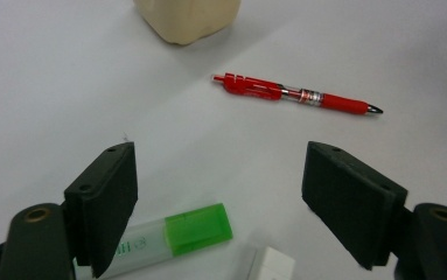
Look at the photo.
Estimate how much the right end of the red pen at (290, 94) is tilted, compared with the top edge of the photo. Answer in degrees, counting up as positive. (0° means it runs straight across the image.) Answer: -11
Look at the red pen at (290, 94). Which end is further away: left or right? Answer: Right.
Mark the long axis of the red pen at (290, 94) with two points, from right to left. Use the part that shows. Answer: (382, 111) and (212, 79)
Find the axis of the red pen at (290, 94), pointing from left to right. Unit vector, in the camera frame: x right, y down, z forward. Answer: [0.98, 0.18, 0.10]
